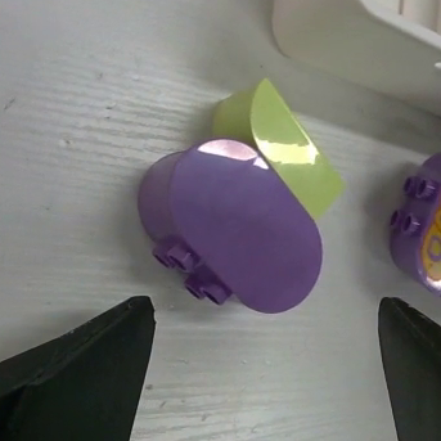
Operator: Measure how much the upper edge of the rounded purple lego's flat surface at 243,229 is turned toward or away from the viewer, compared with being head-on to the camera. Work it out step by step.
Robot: Normal (right, down, forward): [0.41, -0.02, -0.91]
Result: 0 degrees
